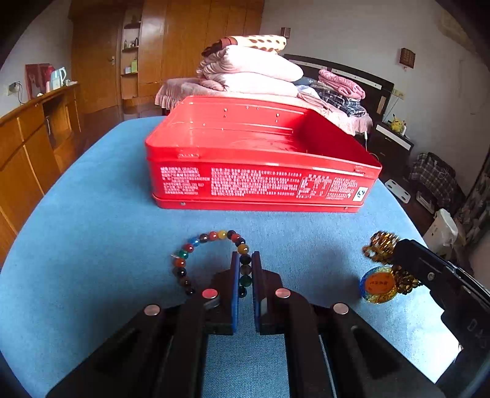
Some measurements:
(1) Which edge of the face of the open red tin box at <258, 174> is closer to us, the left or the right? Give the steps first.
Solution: Normal (right, down, forward): [0.09, 0.66, -0.75]
Result: The left edge.
